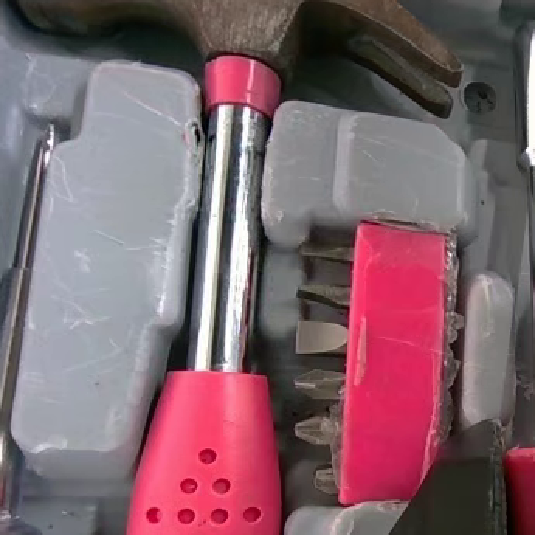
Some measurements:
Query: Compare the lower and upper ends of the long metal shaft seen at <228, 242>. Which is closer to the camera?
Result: lower
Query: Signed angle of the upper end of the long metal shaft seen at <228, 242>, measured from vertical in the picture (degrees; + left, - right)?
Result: -5
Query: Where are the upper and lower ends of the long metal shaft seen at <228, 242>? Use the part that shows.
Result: <240, 105> and <218, 371>
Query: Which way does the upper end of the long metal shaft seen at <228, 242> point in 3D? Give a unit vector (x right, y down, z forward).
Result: [0.09, -0.96, 0.26]
